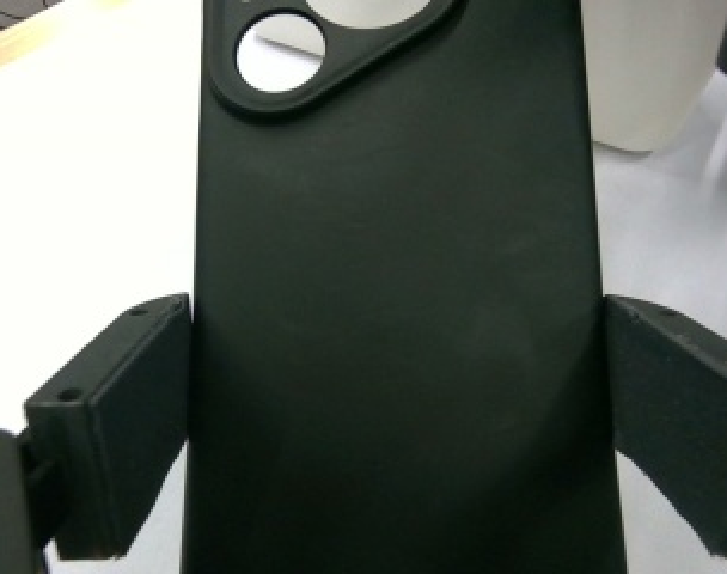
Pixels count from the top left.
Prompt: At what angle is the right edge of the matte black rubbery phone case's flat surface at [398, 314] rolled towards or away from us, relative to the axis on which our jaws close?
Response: 1° towards

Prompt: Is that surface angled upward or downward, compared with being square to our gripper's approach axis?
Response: Up

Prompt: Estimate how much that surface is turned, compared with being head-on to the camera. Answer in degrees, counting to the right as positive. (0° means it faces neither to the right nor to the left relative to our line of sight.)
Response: 4

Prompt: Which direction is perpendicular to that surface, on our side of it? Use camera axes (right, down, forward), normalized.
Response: x=0.00, y=-0.10, z=-0.99

